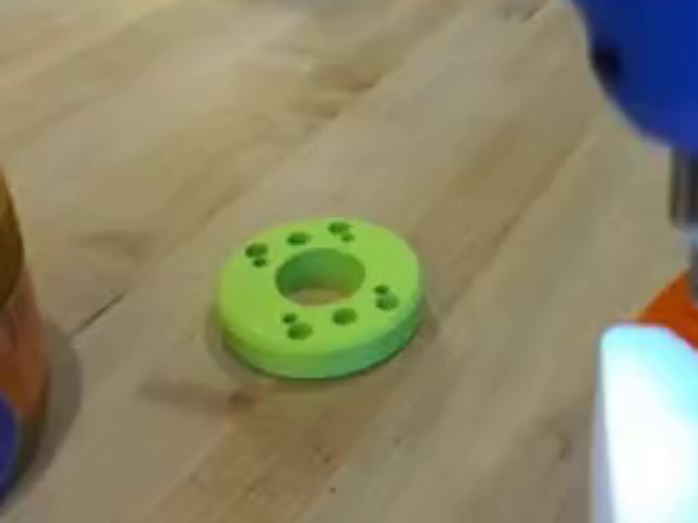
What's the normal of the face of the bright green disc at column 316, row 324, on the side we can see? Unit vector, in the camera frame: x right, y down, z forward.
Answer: (-0.08, -0.75, -0.65)
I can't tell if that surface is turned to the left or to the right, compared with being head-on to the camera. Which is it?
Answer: left
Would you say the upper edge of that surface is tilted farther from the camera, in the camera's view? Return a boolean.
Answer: true
